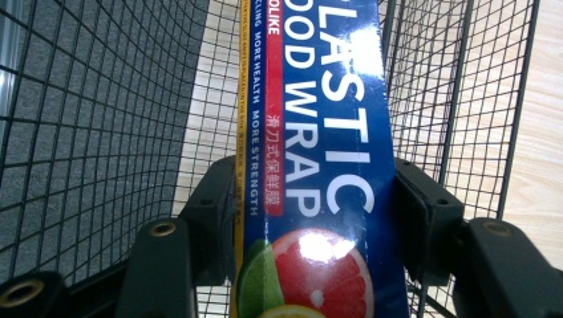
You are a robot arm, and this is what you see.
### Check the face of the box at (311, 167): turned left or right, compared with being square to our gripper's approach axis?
right

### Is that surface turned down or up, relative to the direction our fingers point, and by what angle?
31° up

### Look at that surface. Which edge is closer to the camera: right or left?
left

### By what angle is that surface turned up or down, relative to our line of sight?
12° up

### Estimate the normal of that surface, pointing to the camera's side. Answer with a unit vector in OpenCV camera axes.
x=0.16, y=-0.23, z=-0.96

